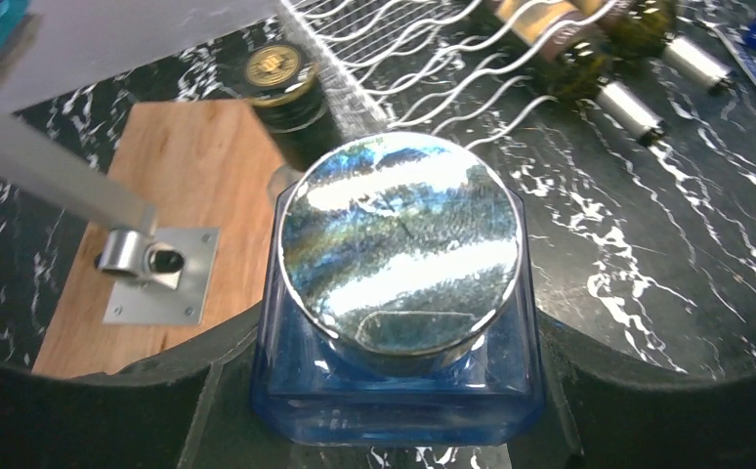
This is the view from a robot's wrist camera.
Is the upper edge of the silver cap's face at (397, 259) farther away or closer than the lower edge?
Farther away.

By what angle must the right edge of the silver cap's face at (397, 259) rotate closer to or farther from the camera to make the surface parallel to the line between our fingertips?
0°.

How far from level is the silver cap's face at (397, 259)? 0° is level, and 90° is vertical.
5°.

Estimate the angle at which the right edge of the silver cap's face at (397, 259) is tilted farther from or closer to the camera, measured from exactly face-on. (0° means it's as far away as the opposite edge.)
1° closer.

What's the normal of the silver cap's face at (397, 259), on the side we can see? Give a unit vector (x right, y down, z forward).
(-0.06, -0.44, -0.90)

